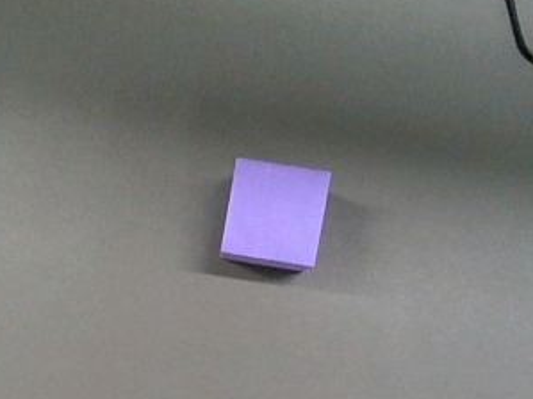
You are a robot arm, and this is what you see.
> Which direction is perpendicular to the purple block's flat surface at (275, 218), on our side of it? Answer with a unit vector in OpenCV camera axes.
[0.07, -0.14, -0.99]
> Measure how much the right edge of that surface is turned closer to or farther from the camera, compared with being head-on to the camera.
Farther from the camera by 5°.
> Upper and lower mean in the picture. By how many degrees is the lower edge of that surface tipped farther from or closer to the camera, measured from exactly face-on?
Closer to the camera by 7°.
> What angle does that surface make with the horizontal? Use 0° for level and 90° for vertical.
1°.
